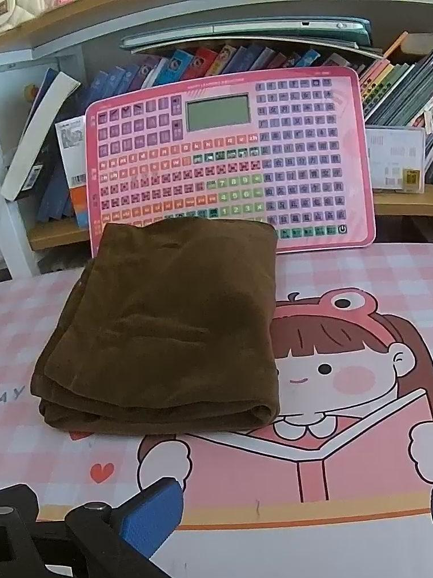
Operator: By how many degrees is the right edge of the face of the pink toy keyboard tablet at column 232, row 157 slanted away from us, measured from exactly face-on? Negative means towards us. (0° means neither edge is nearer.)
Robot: -6
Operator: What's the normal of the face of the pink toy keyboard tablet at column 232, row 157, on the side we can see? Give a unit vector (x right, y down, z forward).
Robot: x=-0.14, y=0.06, z=-0.99
